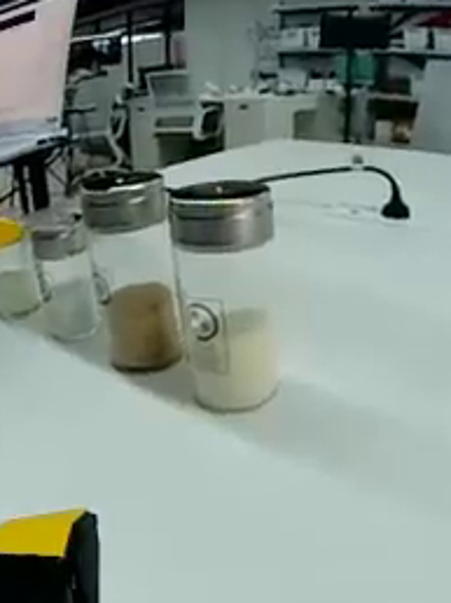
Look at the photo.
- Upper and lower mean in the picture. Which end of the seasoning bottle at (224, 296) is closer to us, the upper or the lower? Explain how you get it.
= Ends: upper (217, 182); lower (235, 409)
Axis, lower to upper (right, down, forward): x=-0.08, y=-0.91, z=-0.41
Result: the upper end
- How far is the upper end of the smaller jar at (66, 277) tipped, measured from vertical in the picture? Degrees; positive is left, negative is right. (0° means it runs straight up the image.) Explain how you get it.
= Ends: upper (56, 214); lower (78, 339)
Result: 10
